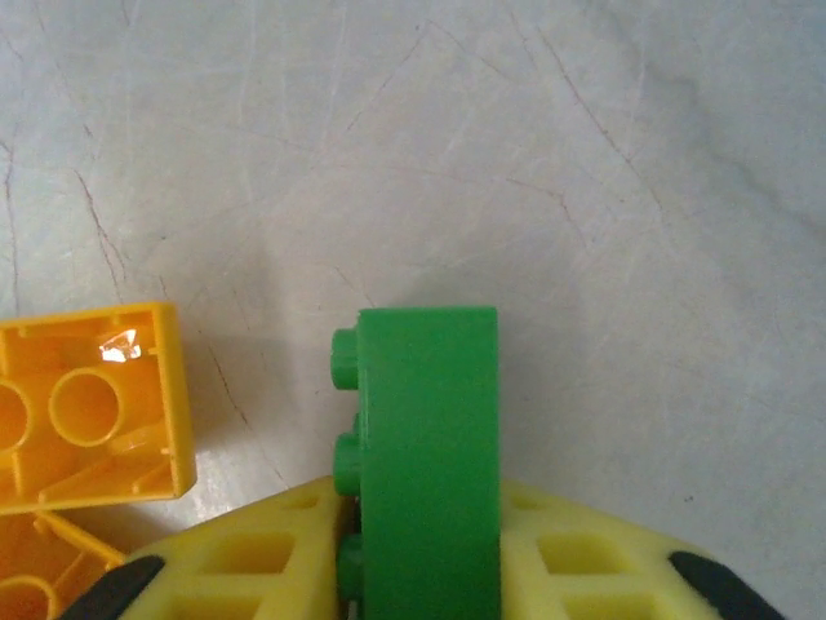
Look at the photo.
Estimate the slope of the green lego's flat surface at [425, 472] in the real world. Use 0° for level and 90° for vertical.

2°

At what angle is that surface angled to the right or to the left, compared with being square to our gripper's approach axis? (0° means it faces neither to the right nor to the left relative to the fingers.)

2° left

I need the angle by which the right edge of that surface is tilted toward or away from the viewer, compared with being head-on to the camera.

1° toward

